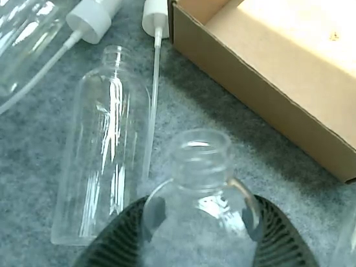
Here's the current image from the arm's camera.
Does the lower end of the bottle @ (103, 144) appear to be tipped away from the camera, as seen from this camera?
No.
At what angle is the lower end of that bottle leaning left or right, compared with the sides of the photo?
10 degrees left.
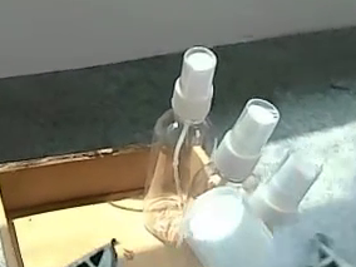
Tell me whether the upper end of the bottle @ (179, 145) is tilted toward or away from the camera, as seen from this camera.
Toward.
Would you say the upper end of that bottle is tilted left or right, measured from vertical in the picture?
Right.
